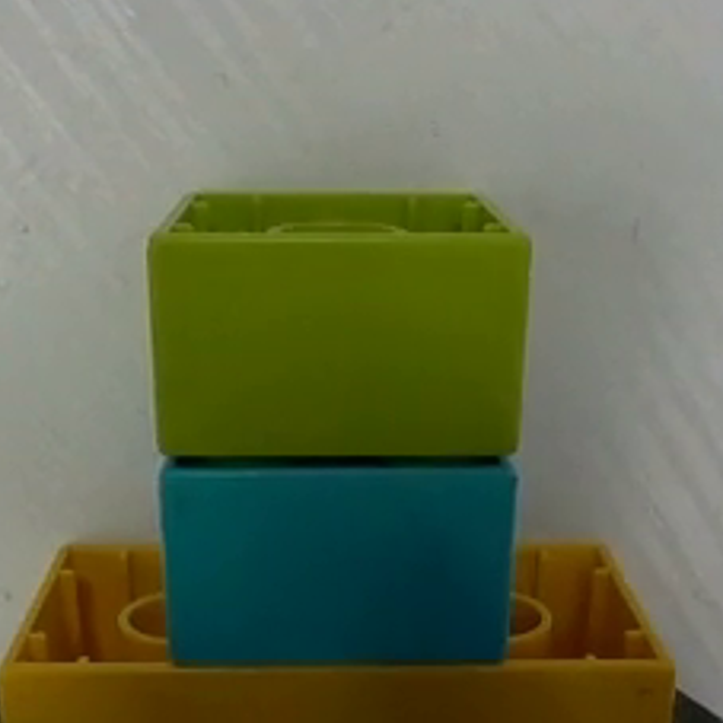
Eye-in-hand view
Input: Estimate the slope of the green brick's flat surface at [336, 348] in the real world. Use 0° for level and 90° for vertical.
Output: 4°
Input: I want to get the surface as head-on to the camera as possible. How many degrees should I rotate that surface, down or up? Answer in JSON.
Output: {"turn": "up", "degrees": 17}
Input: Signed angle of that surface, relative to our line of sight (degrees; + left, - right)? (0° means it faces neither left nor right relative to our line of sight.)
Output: -1
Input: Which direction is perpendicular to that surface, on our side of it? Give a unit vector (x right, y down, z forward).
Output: x=0.04, y=0.29, z=-0.95
